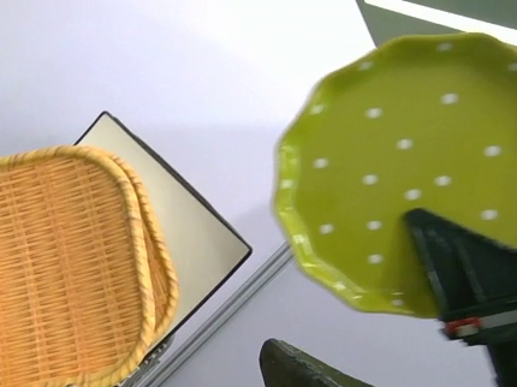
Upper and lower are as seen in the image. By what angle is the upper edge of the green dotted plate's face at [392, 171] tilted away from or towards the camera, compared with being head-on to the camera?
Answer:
6 deg away.
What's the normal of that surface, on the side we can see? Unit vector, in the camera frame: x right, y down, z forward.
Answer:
x=-0.15, y=-0.07, z=-0.99
